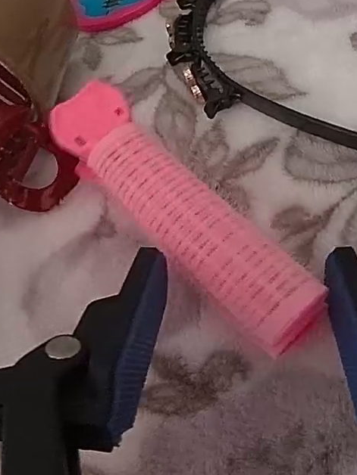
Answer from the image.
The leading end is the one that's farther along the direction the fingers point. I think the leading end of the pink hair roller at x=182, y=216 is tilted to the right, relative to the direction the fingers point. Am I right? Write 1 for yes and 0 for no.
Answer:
0
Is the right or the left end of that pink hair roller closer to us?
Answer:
right
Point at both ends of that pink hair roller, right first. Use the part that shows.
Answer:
x=304, y=331 and x=67, y=95
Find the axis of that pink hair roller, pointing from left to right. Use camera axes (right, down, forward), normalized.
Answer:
(0.61, 0.64, -0.47)
